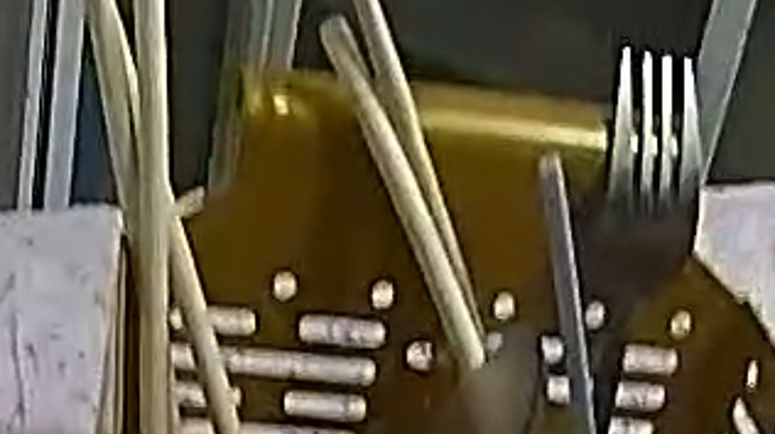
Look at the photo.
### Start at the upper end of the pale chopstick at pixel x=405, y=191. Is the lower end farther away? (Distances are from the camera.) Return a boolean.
true

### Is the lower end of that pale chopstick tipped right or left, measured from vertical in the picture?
right

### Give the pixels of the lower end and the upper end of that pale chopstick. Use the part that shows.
x=479, y=368 and x=328, y=16

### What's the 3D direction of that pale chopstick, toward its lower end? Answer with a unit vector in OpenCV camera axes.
x=0.39, y=0.90, z=0.20

